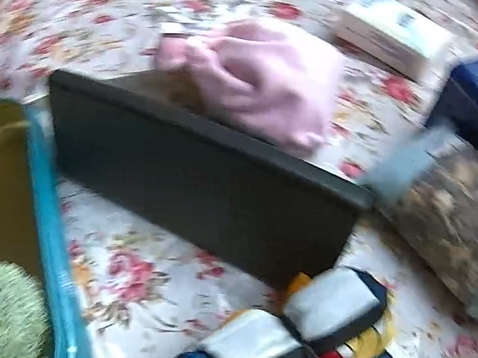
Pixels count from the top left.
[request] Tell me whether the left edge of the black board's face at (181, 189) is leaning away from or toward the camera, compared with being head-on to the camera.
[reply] away from the camera
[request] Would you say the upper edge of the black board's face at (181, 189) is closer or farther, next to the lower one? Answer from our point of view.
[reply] closer
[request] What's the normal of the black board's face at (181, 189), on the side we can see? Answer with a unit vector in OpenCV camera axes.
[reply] (-0.47, 0.49, -0.73)
